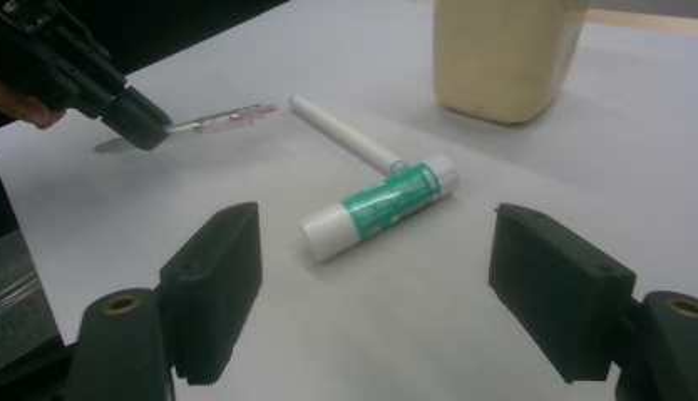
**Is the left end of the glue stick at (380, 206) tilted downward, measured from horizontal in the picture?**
yes

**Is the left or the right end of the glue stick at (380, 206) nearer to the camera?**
left

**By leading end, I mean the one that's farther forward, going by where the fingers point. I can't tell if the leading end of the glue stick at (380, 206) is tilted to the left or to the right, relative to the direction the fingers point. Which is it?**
right

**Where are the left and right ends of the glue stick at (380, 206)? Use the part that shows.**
(308, 244) and (454, 167)

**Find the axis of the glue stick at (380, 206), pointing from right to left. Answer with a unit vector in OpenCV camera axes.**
x=-0.86, y=0.43, z=-0.27

